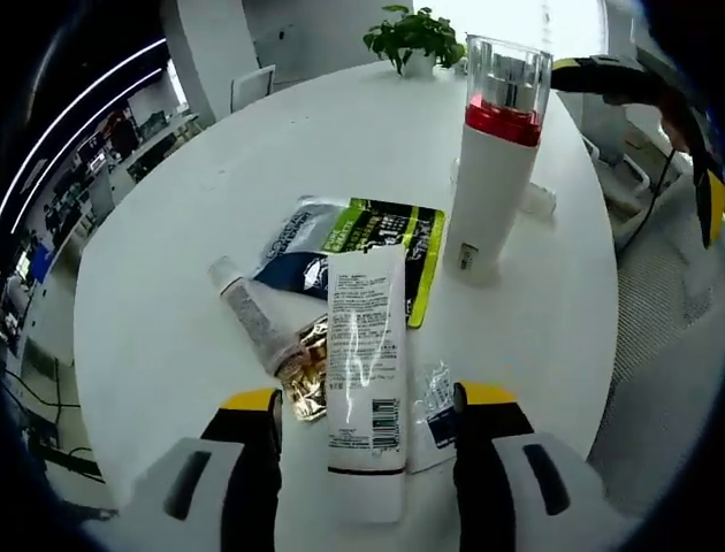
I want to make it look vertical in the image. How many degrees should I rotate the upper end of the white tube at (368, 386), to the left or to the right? 0°.
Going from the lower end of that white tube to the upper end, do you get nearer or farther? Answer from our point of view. Farther.
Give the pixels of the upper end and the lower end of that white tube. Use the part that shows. (367, 245) and (367, 522)
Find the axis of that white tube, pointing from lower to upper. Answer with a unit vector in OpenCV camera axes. [0.01, -0.79, 0.61]
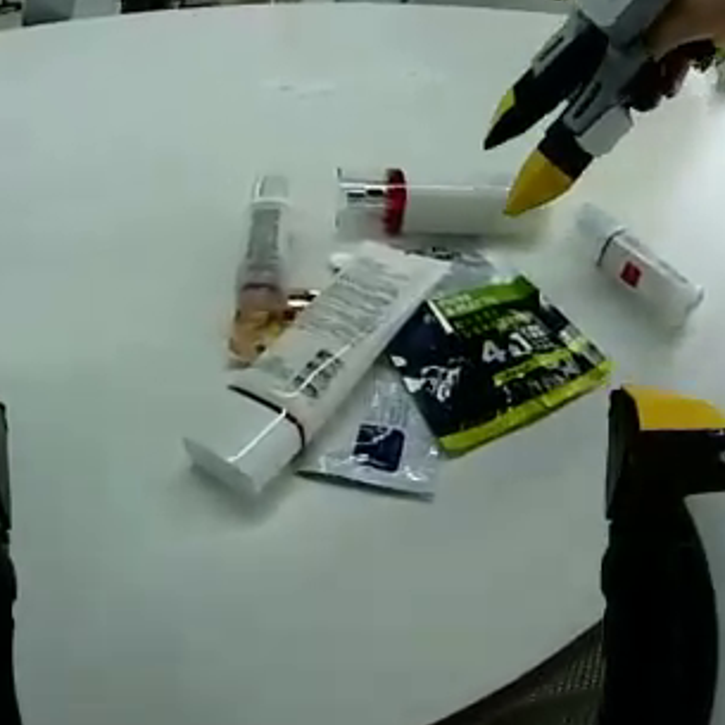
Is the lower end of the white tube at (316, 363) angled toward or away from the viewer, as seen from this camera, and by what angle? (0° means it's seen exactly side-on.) Toward the viewer by 40°.
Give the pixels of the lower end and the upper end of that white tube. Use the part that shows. (209, 479) and (416, 241)
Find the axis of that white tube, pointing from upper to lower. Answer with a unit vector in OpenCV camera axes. [-0.46, 0.62, -0.63]
